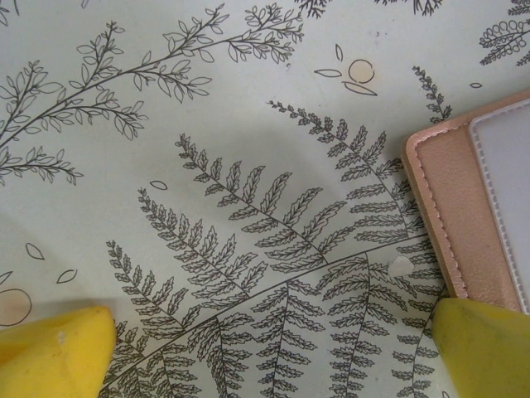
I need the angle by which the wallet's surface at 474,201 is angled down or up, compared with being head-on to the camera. up by 1°
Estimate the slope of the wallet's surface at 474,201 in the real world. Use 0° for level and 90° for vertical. 2°
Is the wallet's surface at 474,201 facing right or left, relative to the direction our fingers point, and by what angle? right by 1°
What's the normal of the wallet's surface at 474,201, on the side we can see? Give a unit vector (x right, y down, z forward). [0.00, -0.03, -1.00]
